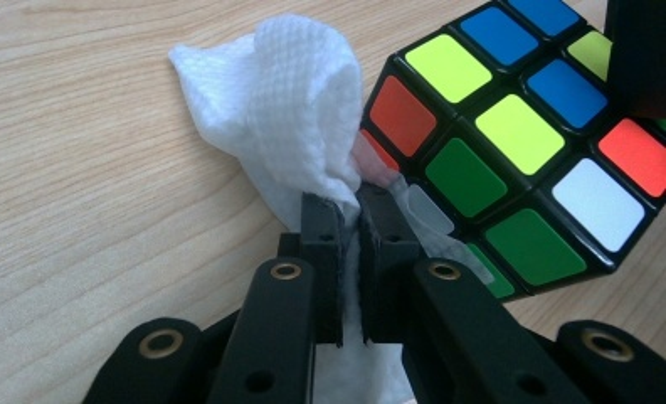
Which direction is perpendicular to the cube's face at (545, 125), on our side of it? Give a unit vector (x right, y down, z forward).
(0.18, -0.40, -0.90)
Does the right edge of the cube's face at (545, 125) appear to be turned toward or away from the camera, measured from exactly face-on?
away
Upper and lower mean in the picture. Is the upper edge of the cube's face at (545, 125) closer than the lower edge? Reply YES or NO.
NO
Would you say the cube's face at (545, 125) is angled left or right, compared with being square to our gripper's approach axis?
right
